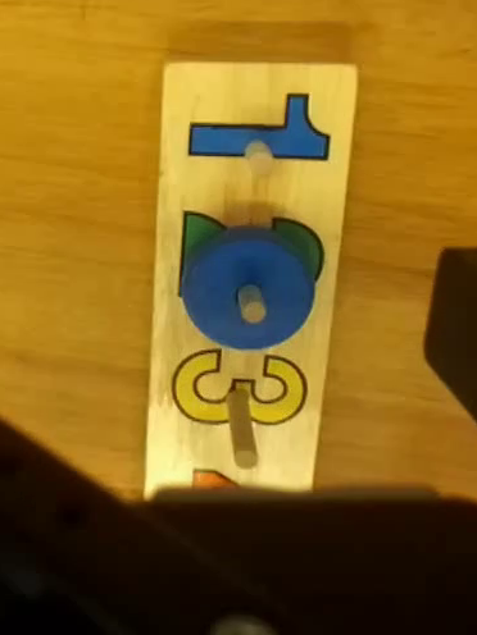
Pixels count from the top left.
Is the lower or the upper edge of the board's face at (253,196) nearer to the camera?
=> Upper.
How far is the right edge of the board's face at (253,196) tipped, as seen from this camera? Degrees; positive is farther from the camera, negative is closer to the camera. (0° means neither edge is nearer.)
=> 5
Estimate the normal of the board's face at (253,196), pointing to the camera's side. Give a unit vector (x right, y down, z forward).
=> x=0.07, y=0.44, z=-0.90
